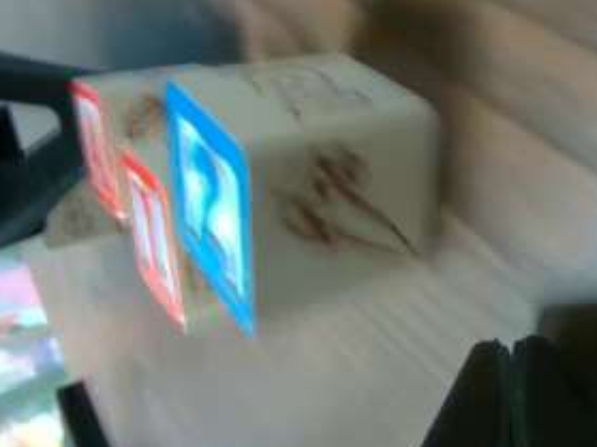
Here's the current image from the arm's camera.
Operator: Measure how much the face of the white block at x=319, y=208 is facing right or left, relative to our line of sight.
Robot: 25° right.
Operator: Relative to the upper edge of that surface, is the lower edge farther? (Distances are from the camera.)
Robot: Yes.
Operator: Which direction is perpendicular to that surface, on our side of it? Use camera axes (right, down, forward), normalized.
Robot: x=0.36, y=0.43, z=-0.83
